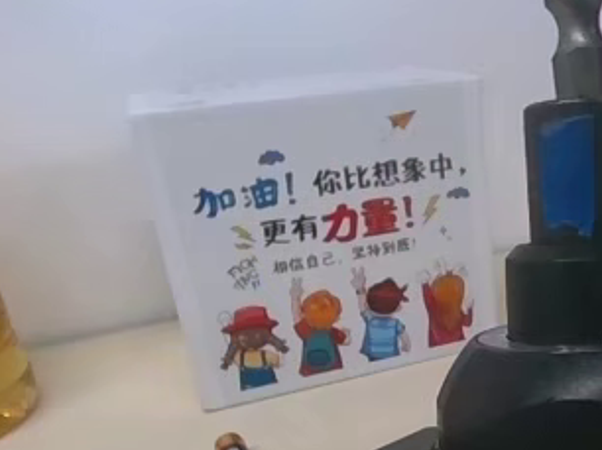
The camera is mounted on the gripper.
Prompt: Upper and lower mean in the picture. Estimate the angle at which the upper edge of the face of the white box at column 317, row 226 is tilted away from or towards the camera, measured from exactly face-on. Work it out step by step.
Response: Normal (right, down, forward): [0.20, 0.22, -0.96]
Result: 13 deg towards the camera

